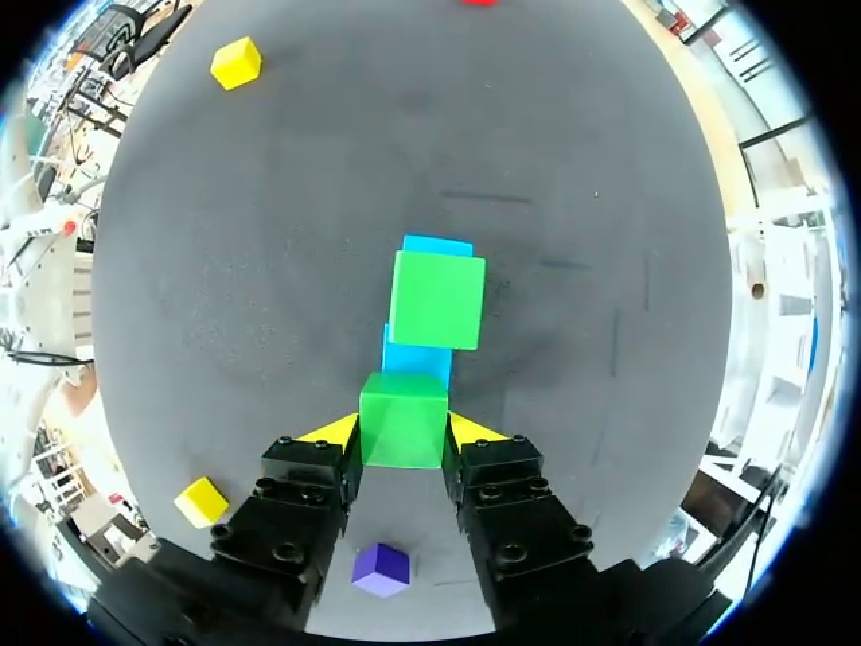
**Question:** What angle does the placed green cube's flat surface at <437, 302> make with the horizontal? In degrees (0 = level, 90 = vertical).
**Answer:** 1 degree

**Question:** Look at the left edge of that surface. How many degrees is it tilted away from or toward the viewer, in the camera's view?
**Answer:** 5 degrees toward the viewer

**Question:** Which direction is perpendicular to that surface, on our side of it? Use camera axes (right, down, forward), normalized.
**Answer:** (0.07, 0.11, -0.99)

